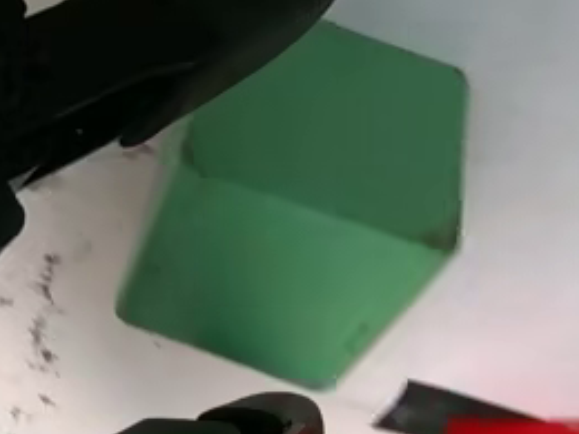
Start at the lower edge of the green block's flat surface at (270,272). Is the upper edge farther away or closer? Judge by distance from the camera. closer
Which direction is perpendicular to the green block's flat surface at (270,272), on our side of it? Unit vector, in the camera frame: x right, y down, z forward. [-0.11, 0.72, -0.69]
